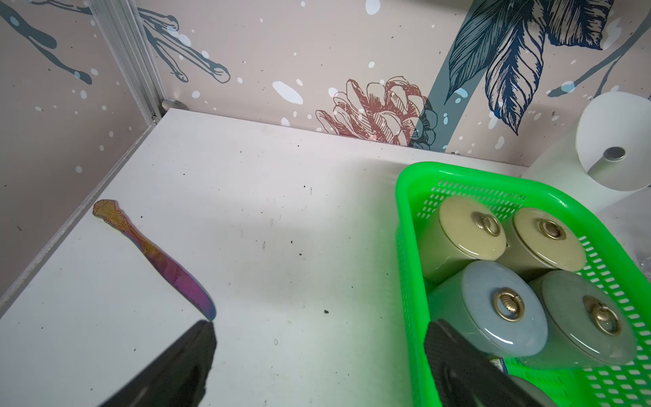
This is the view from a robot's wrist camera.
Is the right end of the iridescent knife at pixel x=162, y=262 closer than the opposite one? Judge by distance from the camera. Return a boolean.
True
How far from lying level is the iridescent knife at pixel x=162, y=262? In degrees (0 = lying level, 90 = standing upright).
0 deg
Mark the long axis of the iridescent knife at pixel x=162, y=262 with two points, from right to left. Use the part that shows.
x=217, y=314 and x=98, y=200
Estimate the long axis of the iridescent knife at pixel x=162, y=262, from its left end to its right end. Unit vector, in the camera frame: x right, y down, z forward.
(0.83, 0.50, -0.24)
